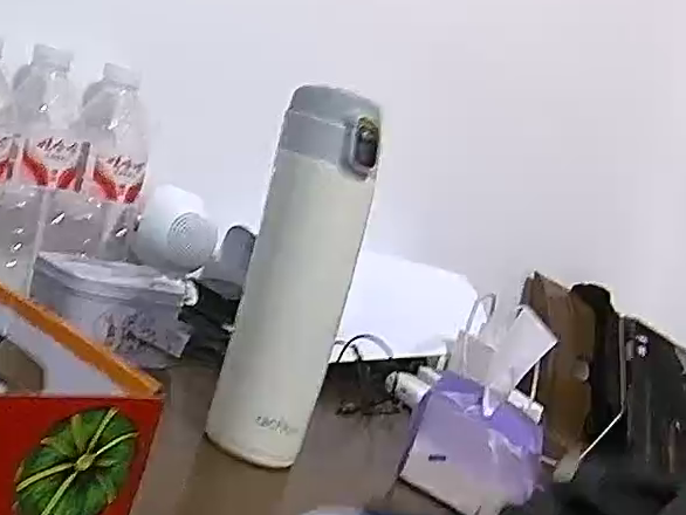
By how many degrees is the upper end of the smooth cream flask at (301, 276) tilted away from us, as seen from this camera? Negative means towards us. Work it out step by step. Ends: upper (338, 87); lower (248, 464)
Axis, lower to upper (right, down, forward): (0.29, -0.95, -0.08)
Result: -7
